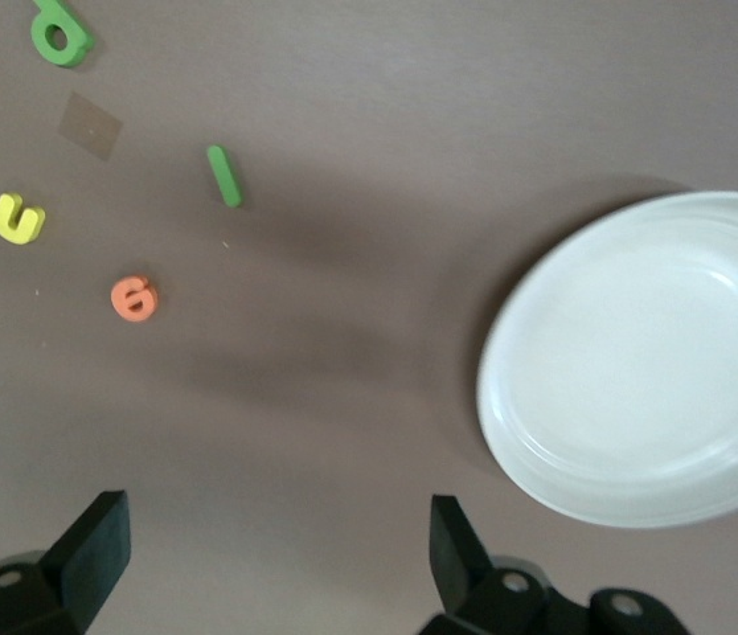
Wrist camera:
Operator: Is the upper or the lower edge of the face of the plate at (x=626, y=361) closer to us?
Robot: Upper.
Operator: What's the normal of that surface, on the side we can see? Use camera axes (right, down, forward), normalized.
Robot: [0.04, 0.34, -0.94]
